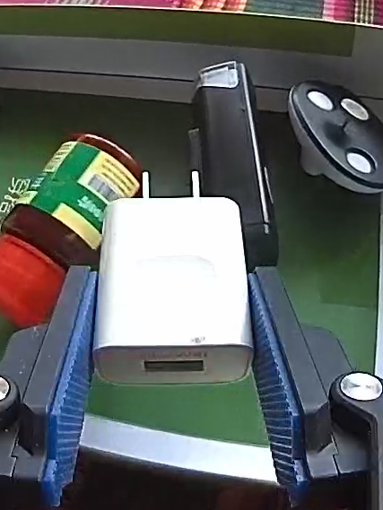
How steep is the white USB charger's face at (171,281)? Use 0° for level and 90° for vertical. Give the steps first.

Normal (right, down, forward): x=-0.01, y=-0.57, z=-0.82
Up: x=-0.05, y=-0.47, z=-0.88
Result: 7 degrees

